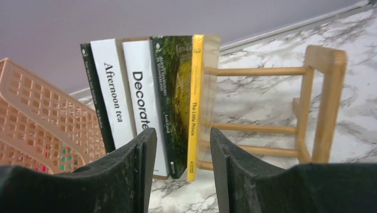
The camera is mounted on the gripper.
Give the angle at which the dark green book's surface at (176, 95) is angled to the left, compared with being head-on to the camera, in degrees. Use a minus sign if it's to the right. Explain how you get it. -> Normal (right, down, forward): (0.91, 0.06, -0.41)
Result: -62
